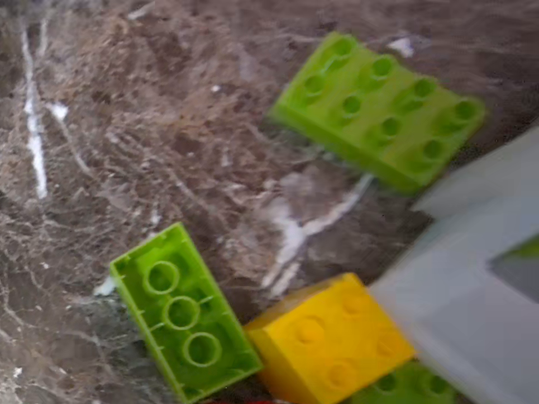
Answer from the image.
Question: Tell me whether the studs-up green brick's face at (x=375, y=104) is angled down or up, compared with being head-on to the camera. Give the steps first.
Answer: Normal (right, down, forward): [0.30, -0.30, -0.91]
Result: Up

